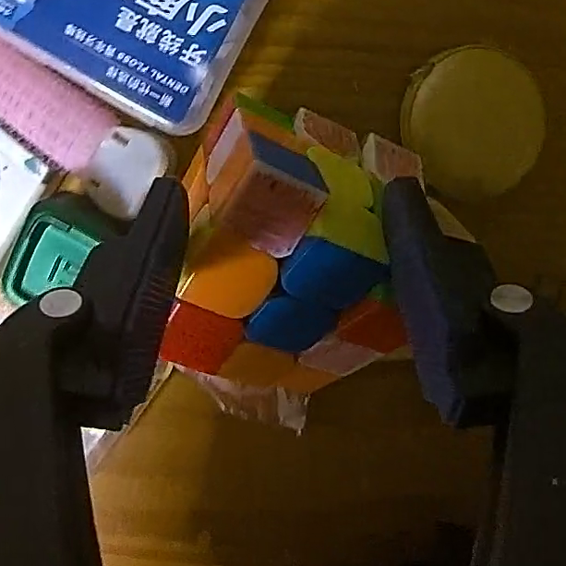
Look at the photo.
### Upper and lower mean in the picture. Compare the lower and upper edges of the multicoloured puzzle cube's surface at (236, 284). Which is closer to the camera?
the upper edge

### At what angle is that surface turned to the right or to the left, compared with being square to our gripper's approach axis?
to the left by 1°

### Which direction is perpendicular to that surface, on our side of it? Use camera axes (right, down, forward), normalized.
(0.00, 0.58, -0.81)

